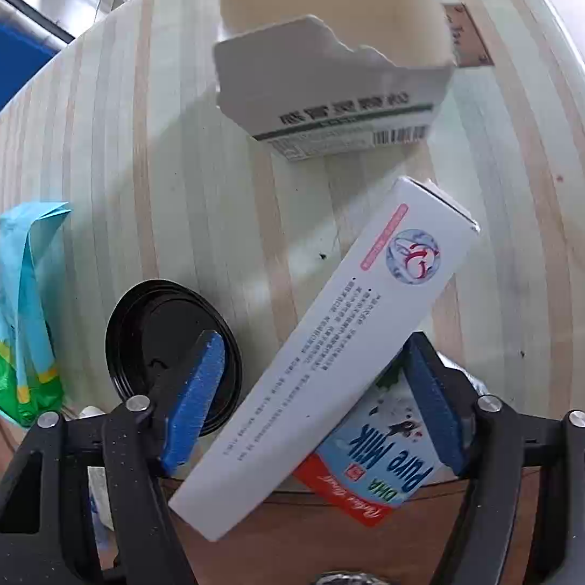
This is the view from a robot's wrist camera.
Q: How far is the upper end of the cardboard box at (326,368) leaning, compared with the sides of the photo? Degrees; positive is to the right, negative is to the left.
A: 37
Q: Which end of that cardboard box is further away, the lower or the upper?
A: The lower end
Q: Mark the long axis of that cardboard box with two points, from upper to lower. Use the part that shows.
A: (445,192) and (191,525)
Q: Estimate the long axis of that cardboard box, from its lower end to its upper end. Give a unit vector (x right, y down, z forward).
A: x=0.54, y=-0.81, z=-0.23
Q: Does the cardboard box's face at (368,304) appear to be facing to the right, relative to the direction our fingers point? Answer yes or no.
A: No
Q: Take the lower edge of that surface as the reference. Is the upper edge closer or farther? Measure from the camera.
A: Closer
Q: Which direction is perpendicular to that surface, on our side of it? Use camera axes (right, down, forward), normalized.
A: x=-0.23, y=0.15, z=-0.96
